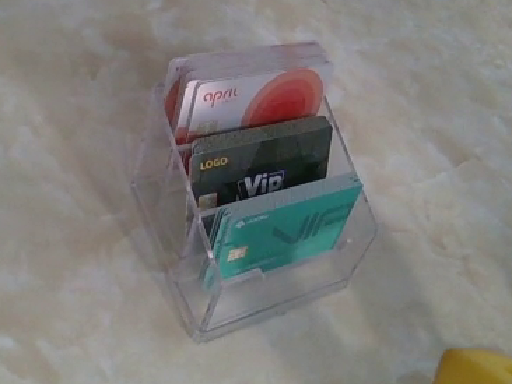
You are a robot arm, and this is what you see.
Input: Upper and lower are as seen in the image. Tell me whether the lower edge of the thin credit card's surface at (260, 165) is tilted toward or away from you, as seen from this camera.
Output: away from me
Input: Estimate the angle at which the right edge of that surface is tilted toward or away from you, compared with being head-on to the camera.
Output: away from me by 40°
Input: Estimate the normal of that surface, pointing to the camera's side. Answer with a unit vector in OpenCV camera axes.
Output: (0.61, 0.35, -0.71)
